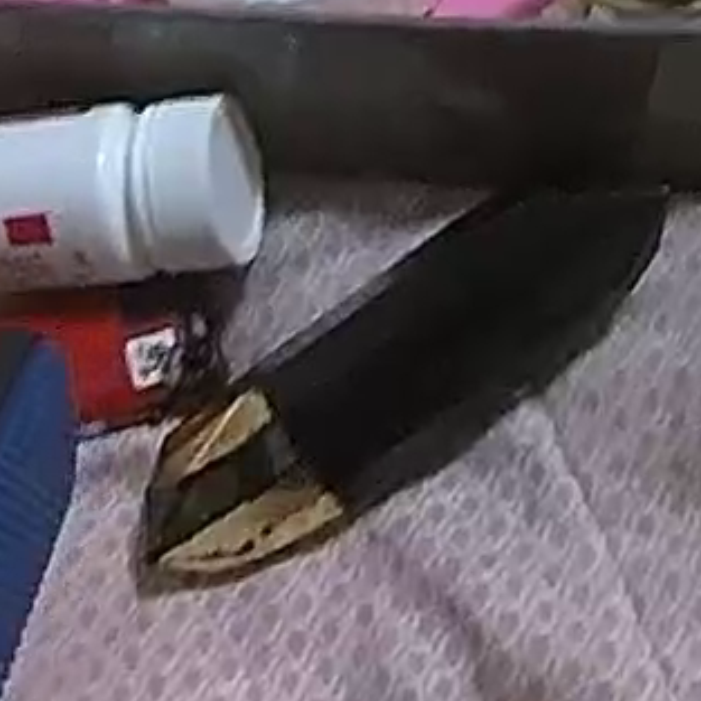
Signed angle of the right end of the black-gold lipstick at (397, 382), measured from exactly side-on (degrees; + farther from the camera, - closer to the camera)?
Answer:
-2
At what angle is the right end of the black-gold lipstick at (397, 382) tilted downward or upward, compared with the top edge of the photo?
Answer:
up by 36 degrees
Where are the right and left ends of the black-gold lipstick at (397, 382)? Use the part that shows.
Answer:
(655, 188) and (133, 566)
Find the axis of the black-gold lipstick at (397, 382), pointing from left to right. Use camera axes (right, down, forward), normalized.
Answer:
[0.81, -0.59, -0.04]
